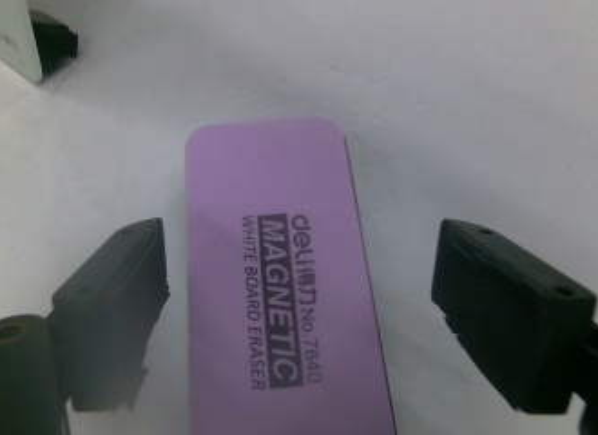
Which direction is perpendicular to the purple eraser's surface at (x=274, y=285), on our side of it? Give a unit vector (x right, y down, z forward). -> x=0.06, y=-0.33, z=-0.94
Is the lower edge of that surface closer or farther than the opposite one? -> Closer.
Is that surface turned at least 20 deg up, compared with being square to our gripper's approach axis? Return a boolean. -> True
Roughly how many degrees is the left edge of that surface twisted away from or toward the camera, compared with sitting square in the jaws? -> 2 deg away from the camera.
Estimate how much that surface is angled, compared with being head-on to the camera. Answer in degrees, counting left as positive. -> 0
